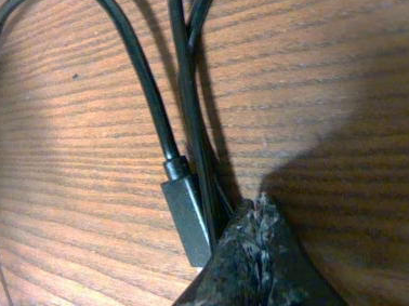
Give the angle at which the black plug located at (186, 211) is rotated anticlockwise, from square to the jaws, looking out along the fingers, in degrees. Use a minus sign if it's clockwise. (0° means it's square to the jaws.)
19
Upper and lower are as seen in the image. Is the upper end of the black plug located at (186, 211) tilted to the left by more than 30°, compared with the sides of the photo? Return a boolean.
false
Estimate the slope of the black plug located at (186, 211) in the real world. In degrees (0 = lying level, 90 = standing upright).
1°
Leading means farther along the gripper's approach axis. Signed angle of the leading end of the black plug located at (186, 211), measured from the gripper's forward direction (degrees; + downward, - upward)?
-60
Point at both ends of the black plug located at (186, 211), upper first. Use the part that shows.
(173, 158) and (201, 266)
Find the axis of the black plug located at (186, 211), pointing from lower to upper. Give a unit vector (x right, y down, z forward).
x=-0.27, y=-0.96, z=0.02
